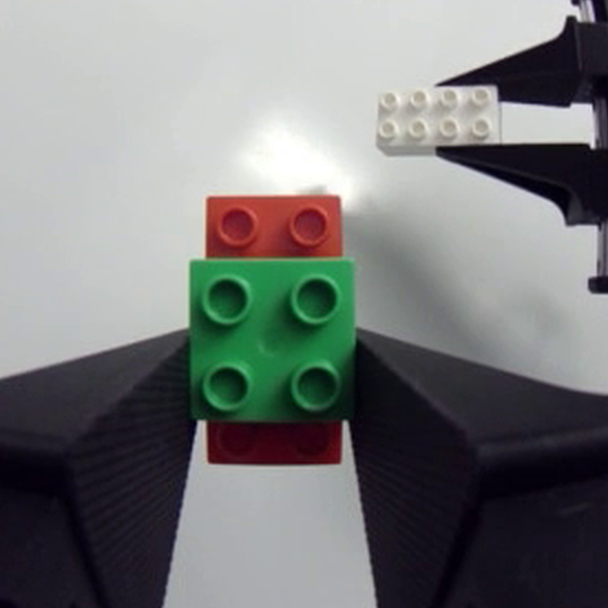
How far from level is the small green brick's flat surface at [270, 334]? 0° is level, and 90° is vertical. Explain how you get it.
Normal (right, down, forward): x=0.02, y=-0.12, z=-0.99
Up: x=0.33, y=-0.18, z=-0.93
Result: 18°
